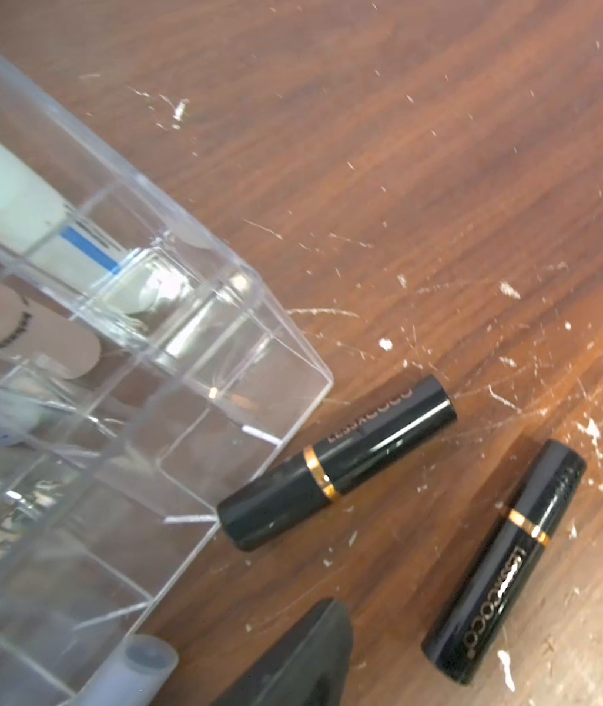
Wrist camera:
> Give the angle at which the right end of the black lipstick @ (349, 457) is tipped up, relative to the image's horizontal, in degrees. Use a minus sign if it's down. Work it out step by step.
Ends: right (448, 397); left (226, 533)
Result: 31
